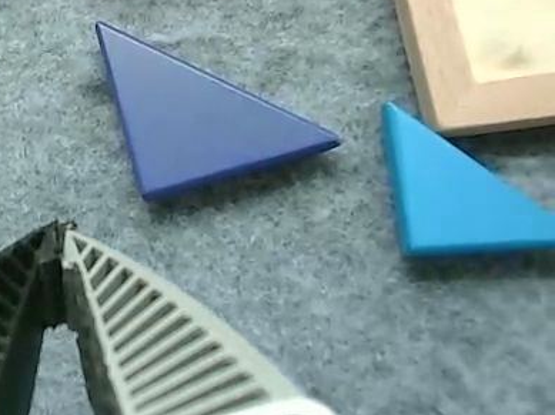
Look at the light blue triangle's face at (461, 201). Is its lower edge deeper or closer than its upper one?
Closer.
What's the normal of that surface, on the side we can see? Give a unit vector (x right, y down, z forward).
x=0.05, y=-0.22, z=-0.98
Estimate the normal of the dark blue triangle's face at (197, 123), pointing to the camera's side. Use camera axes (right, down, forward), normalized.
x=0.07, y=-0.16, z=-0.98
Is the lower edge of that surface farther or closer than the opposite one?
Closer.
